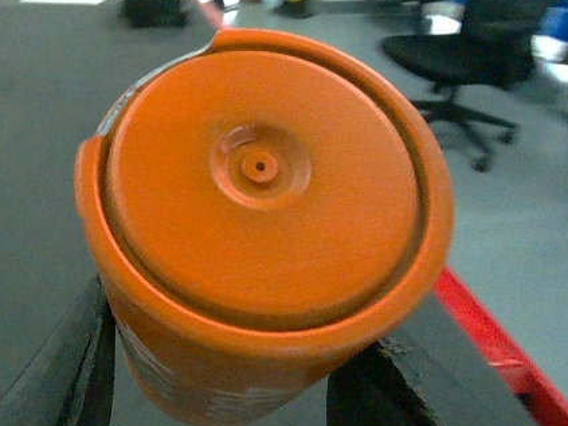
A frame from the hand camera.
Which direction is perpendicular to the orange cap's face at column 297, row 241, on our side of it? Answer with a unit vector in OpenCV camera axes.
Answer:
[0.20, -0.26, -0.94]
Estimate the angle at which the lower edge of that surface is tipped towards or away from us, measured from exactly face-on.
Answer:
towards by 13 degrees
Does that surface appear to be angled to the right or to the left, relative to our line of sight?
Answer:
right
